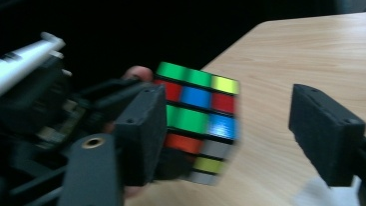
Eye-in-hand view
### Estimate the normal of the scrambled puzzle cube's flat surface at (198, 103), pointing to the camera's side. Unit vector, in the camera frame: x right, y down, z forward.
(0.07, -0.62, -0.78)

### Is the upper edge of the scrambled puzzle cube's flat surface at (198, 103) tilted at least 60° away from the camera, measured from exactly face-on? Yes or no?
No.

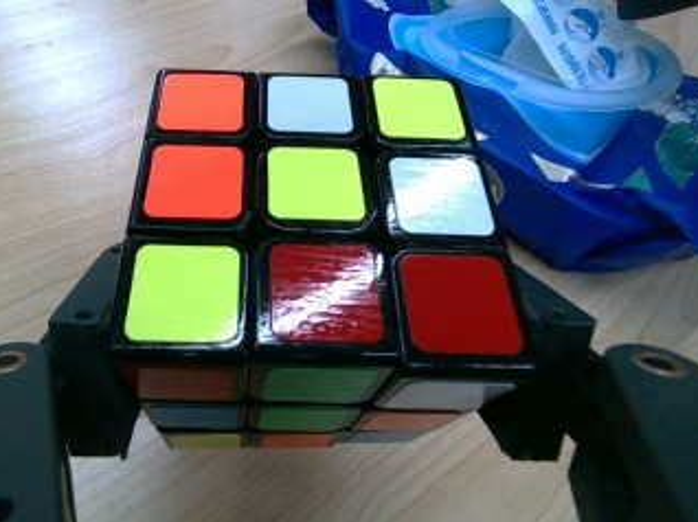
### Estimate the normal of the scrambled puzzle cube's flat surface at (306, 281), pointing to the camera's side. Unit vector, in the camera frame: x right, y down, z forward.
(0.20, -0.46, -0.86)

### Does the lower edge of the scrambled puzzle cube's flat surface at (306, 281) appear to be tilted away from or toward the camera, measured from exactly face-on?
Toward.

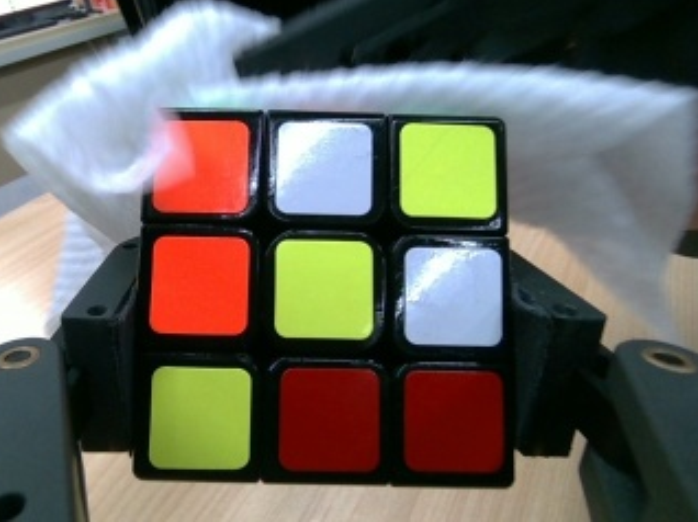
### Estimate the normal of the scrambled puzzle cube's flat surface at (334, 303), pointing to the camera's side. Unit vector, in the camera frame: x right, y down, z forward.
(0.15, -0.07, -0.99)

